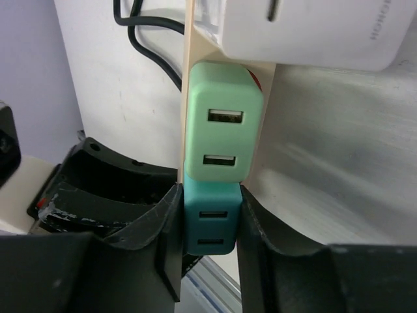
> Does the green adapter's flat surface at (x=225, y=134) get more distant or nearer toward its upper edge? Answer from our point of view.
nearer
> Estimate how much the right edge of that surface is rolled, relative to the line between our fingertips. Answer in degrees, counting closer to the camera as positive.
-2
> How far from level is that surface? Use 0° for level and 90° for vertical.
52 deg
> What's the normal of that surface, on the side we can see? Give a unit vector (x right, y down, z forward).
[0.01, 0.50, -0.86]
